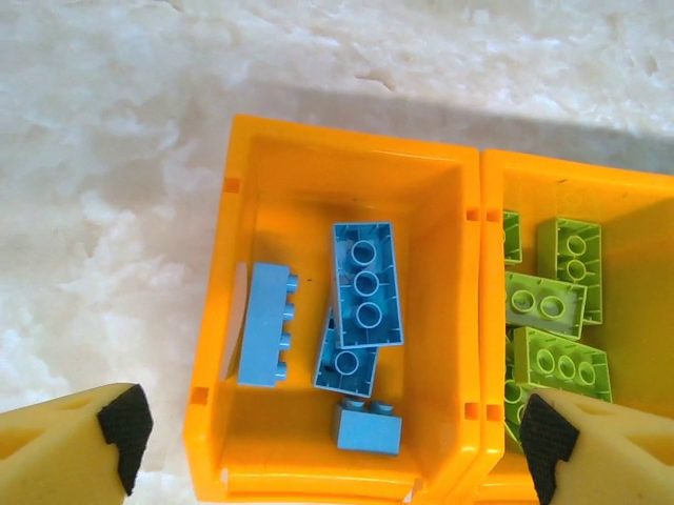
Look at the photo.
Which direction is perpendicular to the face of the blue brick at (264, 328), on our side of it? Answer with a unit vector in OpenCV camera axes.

x=0.16, y=-0.22, z=-0.96

